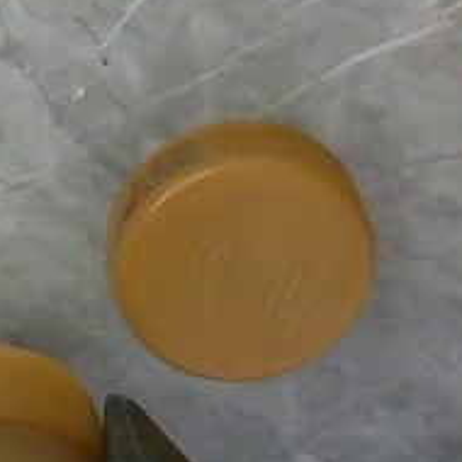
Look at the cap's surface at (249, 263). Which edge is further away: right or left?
The right edge

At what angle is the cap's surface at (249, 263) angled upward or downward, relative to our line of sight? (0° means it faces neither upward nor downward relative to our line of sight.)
Downward by 27°

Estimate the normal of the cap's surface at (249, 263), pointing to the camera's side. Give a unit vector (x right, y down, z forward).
(0.14, 0.41, -0.90)

